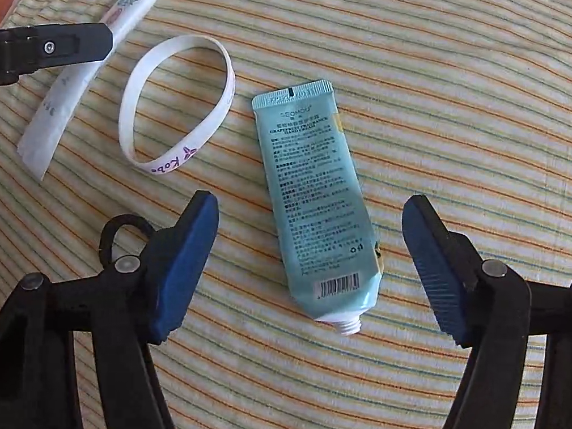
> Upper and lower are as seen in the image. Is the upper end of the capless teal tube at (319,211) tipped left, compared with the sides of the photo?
Yes
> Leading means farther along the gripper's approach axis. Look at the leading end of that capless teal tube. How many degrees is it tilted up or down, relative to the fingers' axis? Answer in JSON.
{"direction": "up", "degrees": 41}
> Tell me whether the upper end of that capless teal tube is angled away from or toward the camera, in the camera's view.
Away
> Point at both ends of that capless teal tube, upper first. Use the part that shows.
(293,85) and (347,335)
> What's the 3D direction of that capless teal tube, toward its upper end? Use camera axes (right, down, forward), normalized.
(-0.16, -0.95, 0.28)
